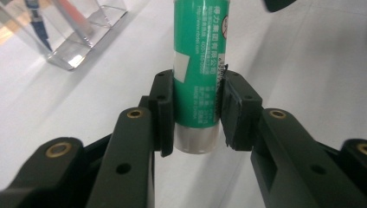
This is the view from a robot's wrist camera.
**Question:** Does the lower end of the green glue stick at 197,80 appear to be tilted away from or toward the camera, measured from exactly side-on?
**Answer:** Away.

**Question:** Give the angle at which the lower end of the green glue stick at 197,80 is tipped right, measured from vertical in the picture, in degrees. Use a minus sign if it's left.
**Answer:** -3

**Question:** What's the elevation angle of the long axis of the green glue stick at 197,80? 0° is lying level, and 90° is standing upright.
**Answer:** 45°.

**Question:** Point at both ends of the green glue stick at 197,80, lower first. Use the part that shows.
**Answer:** 193,153 and 202,0

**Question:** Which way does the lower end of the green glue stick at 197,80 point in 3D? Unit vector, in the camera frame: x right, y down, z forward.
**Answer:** [-0.03, 0.95, 0.30]

